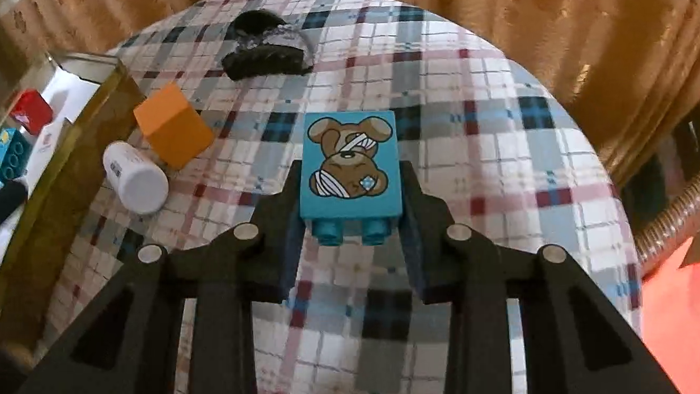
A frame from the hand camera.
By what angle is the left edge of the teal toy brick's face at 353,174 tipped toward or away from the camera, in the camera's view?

0 degrees

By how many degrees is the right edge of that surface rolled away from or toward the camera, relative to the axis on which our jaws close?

1 degree toward the camera

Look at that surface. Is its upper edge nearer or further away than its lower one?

further away

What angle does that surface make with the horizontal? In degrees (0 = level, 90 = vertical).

14 degrees

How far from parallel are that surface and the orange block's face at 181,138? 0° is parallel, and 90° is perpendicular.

75 degrees

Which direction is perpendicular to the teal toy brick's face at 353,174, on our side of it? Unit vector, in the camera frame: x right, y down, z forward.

[0.00, -0.32, -0.95]

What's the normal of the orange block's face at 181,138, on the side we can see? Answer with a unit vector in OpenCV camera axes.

[0.65, 0.60, -0.47]

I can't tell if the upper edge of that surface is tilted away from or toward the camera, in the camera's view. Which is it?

toward the camera

